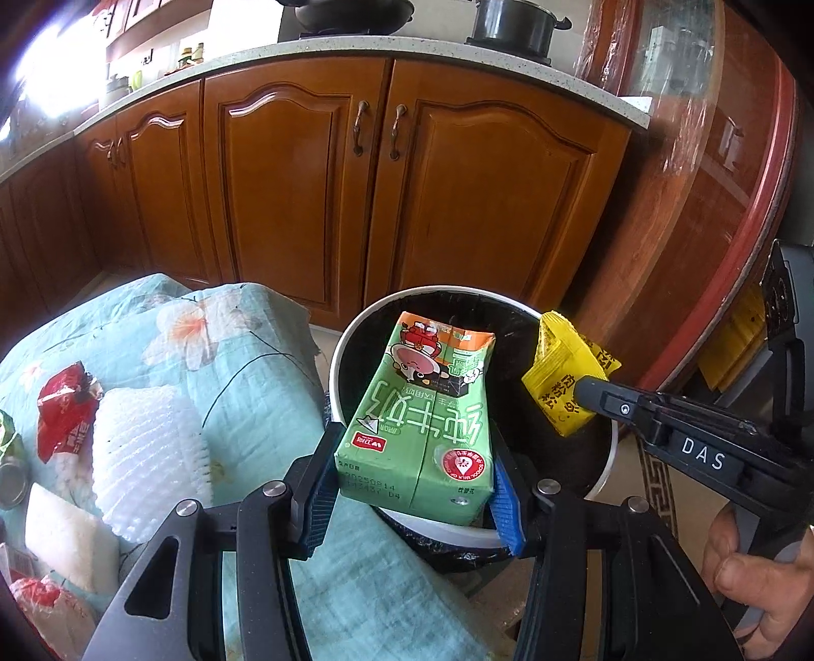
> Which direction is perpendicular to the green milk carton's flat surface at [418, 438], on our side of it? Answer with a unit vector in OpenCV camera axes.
x=0.14, y=-0.82, z=-0.56
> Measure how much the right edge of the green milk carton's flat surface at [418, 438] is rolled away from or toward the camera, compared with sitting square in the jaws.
away from the camera by 8°
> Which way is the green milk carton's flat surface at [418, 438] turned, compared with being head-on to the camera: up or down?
up
